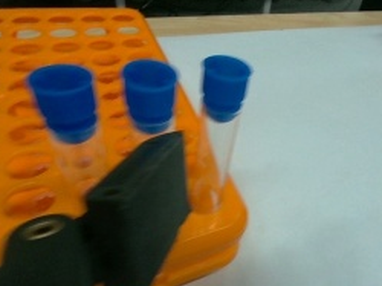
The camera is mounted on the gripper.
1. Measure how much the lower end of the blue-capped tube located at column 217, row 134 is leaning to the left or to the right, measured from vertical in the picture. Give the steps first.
Ends: lower column 204, row 212; upper column 230, row 56
Result: 9° to the left
